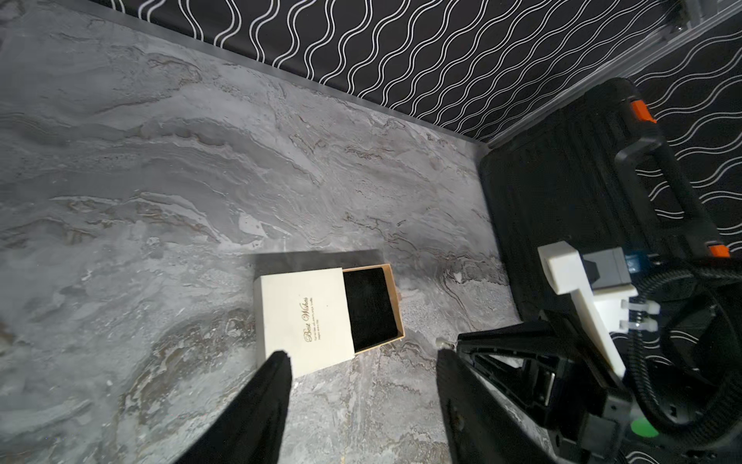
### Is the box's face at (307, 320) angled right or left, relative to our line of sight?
right

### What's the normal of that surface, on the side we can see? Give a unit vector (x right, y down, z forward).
(0.55, -0.32, -0.77)

